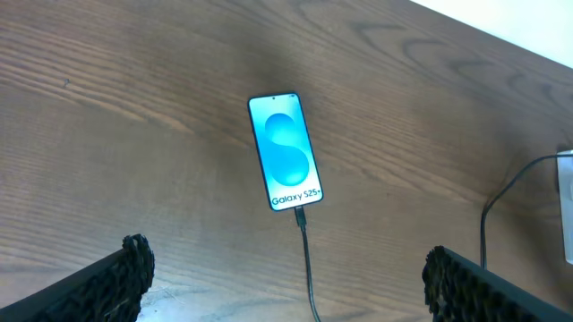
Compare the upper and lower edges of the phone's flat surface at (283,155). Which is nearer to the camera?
the lower edge
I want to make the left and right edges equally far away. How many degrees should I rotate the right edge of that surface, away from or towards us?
turn it towards us by 13 degrees
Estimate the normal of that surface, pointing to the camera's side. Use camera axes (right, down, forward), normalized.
[0.23, -0.19, -0.95]
